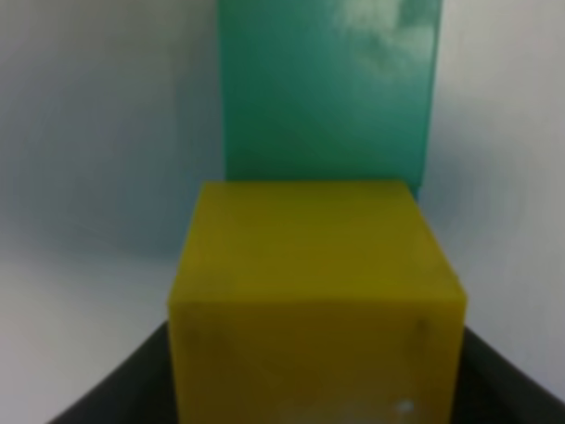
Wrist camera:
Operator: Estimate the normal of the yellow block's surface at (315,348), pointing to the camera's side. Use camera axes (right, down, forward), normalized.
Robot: [-0.01, 0.41, -0.91]
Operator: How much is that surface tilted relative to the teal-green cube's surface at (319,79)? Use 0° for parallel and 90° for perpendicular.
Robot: 1°.
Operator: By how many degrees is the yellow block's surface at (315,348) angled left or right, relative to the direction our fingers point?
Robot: 0°.
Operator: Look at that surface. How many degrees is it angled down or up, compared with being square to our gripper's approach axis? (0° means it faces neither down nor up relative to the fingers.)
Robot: 0°.
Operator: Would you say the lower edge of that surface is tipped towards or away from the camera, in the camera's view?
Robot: Away from the camera.
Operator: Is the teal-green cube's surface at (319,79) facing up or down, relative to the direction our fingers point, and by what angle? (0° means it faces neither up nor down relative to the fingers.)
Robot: 1° down.
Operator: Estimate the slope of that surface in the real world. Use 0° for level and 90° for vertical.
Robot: 2°.
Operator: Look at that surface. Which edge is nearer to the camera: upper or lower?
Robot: The upper edge.
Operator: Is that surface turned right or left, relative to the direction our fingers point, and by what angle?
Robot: 1° right.
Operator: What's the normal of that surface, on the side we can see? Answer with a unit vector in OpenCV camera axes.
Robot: [-0.01, 0.42, -0.91]
